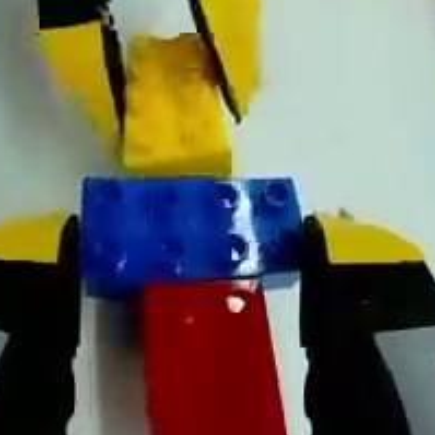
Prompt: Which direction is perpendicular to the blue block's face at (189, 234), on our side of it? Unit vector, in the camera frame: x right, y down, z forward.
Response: (0.12, -0.37, -0.92)

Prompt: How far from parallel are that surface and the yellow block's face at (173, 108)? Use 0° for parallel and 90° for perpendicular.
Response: 8 degrees

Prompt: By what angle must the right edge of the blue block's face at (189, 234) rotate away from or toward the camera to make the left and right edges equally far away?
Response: turn it toward the camera by 4 degrees

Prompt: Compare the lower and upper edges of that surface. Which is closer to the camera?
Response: lower

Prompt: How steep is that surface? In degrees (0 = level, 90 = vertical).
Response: 5 degrees

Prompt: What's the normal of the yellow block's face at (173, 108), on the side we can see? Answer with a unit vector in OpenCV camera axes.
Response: (-0.01, -0.38, -0.93)

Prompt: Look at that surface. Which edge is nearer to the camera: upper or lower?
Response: lower

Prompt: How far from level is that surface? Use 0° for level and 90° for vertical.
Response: 12 degrees

